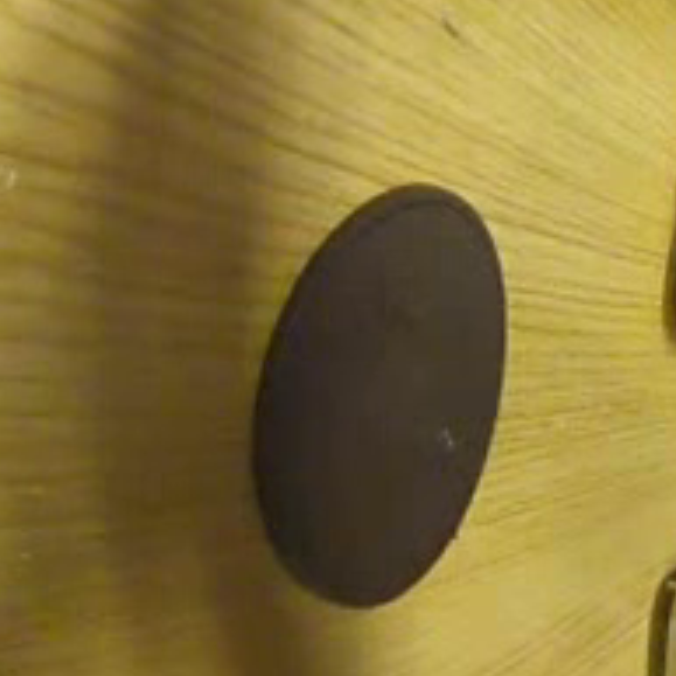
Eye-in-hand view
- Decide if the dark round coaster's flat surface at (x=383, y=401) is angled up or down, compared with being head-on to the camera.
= down
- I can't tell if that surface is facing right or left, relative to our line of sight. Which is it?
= right
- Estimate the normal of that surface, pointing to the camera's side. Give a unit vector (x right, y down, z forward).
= (0.78, 0.24, -0.57)
